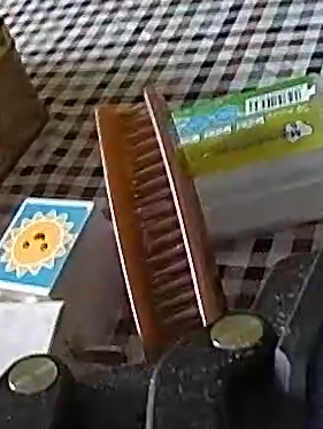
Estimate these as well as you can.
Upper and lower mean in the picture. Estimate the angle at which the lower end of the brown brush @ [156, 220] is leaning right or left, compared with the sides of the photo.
right by 13 deg
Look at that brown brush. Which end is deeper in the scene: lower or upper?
the upper end
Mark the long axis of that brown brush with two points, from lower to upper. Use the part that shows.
[190, 346] and [130, 92]
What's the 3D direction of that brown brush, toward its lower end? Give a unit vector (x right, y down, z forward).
[0.19, 0.86, -0.48]
